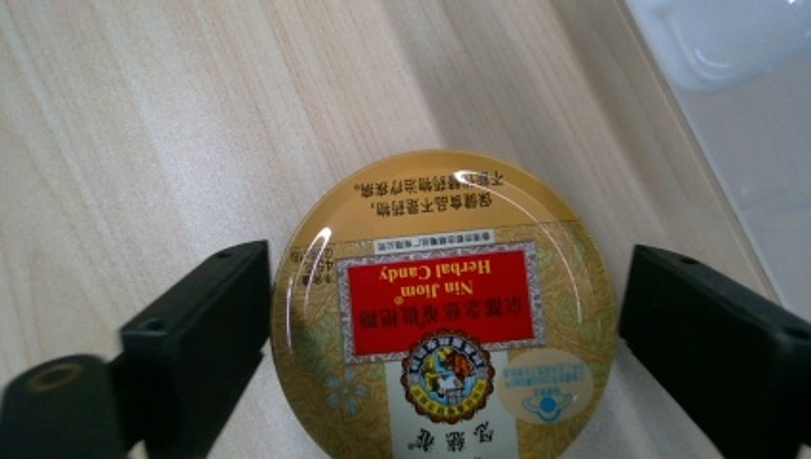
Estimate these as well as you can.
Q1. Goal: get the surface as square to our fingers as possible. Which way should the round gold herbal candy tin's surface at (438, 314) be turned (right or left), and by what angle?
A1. 0°

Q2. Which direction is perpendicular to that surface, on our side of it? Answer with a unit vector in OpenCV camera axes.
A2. x=0.01, y=-0.09, z=-1.00

